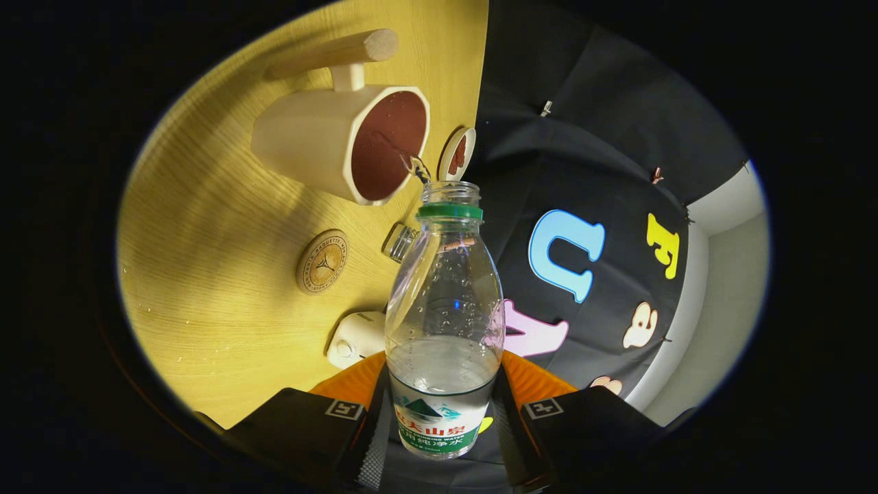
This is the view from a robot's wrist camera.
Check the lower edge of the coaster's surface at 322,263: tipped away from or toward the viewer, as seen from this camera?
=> away
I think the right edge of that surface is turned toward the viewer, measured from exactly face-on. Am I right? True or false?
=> false
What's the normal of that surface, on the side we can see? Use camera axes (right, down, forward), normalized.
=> x=0.93, y=0.33, z=-0.14
